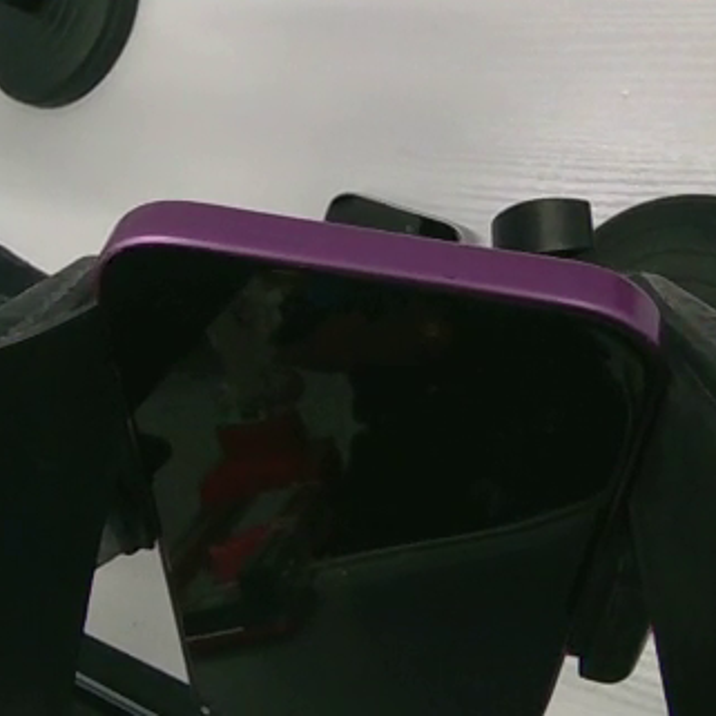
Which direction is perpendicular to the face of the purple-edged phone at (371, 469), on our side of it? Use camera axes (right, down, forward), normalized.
(-0.11, 0.69, -0.72)
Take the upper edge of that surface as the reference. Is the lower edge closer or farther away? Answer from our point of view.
farther away
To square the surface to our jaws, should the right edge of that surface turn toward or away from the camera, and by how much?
turn it away from the camera by 5 deg
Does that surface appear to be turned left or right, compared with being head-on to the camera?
left
